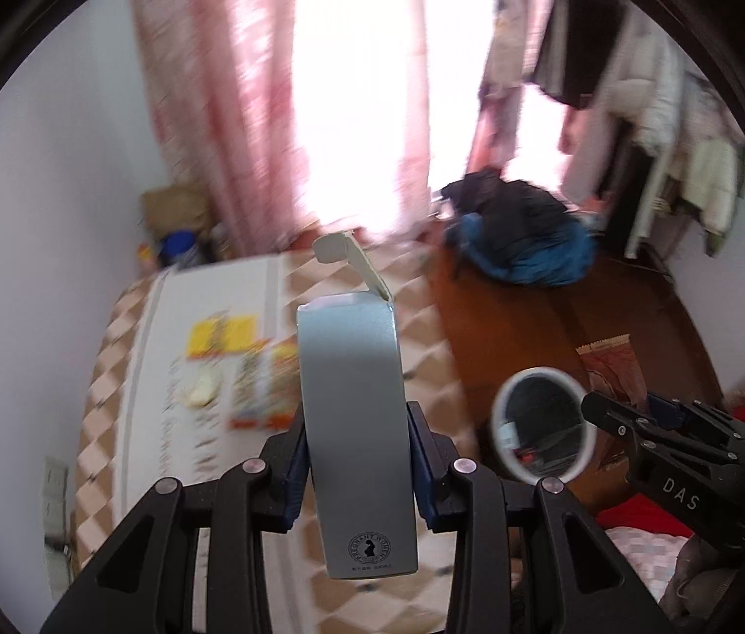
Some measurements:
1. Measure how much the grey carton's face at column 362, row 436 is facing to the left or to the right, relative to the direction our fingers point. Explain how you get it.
Normal (right, down, forward): x=0.03, y=-0.22, z=-0.97
Fingers: x=-0.06, y=-0.22, z=0.97
Result: left by 2°
